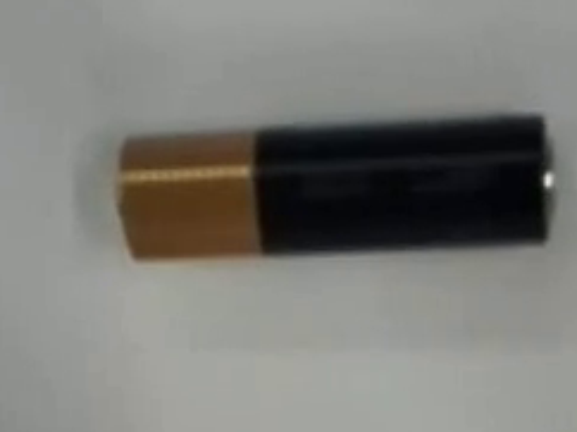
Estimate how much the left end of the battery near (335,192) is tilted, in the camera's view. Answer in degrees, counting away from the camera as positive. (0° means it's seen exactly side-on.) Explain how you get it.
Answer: Ends: left (115,199); right (554,184)
Axis, right to left (right, down, forward): x=-0.99, y=0.04, z=0.13
Result: 6
